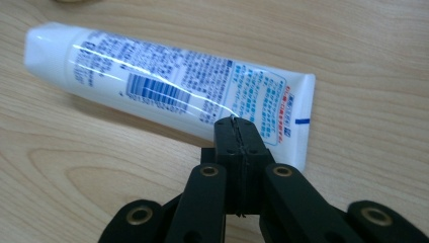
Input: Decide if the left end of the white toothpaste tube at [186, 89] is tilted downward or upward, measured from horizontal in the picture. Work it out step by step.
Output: Ends: left [24, 59]; right [319, 114]
Result: up
